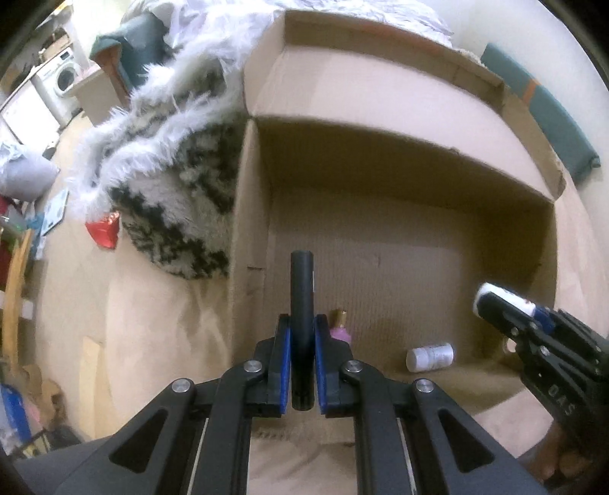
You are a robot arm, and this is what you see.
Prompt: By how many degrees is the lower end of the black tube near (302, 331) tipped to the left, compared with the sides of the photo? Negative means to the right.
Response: 0

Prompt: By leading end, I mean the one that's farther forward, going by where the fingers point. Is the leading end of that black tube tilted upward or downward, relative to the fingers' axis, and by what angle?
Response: up by 65 deg

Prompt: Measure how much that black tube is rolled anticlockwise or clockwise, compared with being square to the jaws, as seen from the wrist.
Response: 0 deg

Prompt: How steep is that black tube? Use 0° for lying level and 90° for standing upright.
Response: 13 deg

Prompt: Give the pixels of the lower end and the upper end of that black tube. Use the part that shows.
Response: (301, 410) and (302, 251)

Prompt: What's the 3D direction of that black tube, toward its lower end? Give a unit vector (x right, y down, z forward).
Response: x=0.00, y=0.98, z=-0.21

